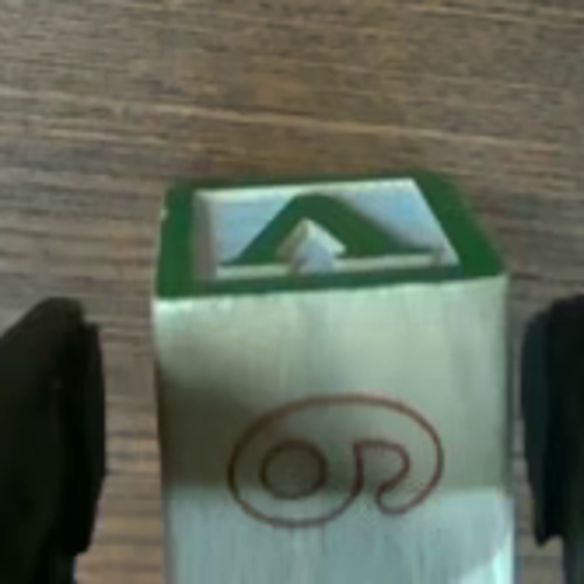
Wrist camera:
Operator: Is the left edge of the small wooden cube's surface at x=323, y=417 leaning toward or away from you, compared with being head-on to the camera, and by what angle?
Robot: 5 deg toward me
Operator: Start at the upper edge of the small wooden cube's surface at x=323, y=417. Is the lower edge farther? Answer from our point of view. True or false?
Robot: True
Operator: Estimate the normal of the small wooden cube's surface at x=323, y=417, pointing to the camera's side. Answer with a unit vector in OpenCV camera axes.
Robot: (0.05, 0.34, -0.94)
